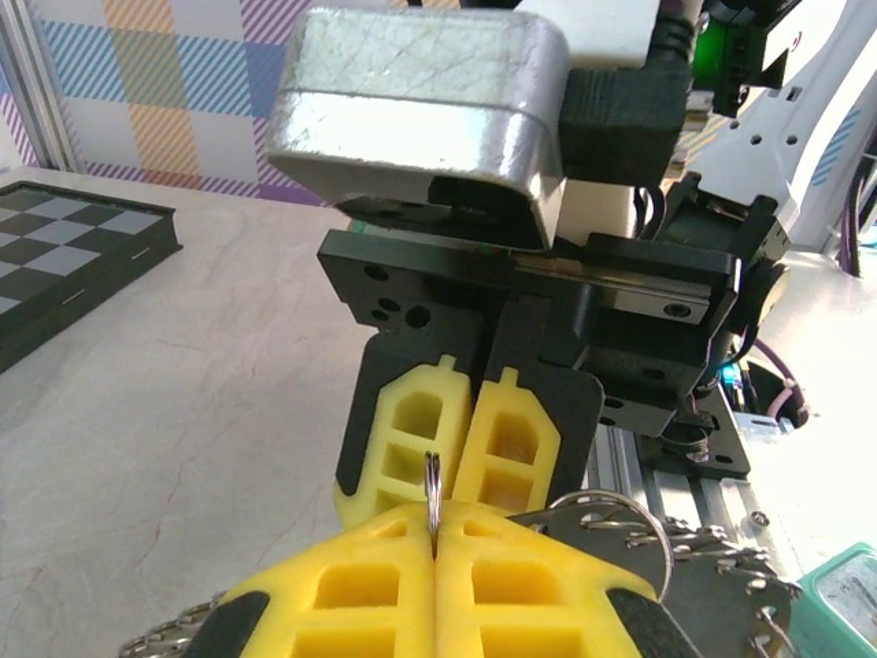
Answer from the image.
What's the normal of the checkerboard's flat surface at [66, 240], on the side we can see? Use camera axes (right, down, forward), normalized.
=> (0.09, -0.81, -0.58)
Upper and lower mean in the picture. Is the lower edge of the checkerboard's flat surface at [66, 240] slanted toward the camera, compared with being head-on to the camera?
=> Yes.
